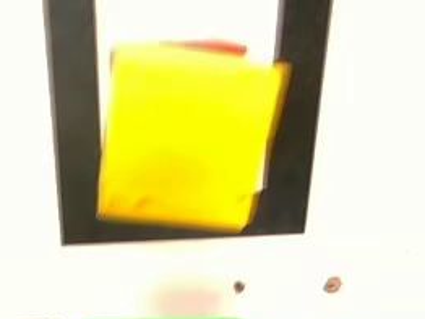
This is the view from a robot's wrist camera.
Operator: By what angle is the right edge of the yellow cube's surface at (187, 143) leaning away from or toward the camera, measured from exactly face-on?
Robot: Away by 7 deg.
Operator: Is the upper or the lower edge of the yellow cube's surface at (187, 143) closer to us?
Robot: Upper.
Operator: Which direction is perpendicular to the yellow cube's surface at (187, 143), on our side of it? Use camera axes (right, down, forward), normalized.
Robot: (0.15, 0.17, -0.97)
